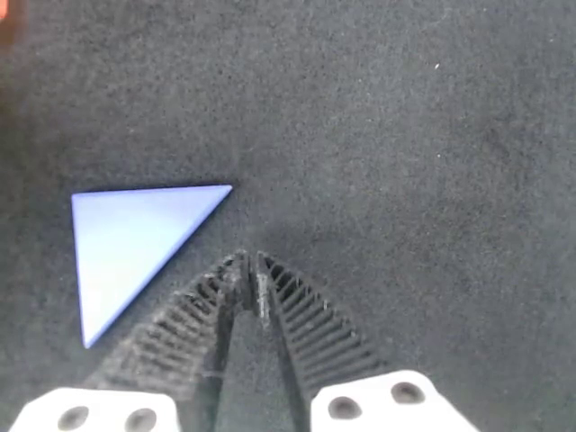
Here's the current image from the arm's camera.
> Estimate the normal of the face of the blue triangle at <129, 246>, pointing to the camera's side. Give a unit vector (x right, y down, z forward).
x=0.09, y=-0.01, z=-1.00
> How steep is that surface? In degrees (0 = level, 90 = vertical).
4°
